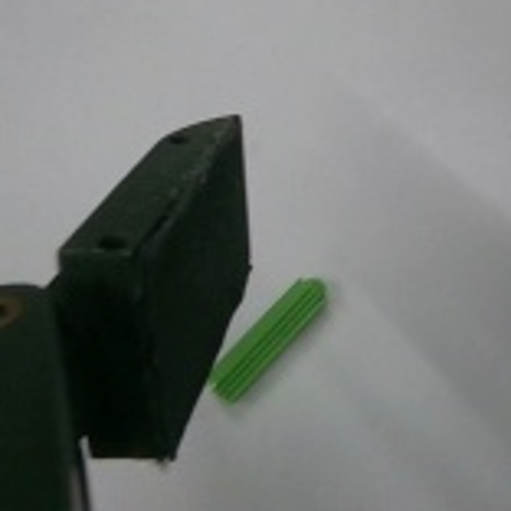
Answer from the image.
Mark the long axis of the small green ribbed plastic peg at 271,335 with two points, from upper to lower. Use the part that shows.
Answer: 323,280 and 216,393
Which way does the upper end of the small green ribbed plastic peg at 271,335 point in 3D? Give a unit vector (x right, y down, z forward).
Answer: (0.70, -0.71, 0.01)
